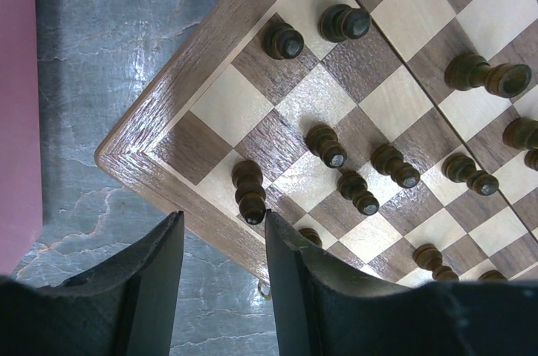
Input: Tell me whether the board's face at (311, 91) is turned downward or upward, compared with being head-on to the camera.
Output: downward
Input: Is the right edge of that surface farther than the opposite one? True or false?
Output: true
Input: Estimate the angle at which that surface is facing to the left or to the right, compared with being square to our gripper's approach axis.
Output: to the right by 3°
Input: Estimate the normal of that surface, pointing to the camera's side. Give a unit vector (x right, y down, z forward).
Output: (0.17, 0.45, -0.88)
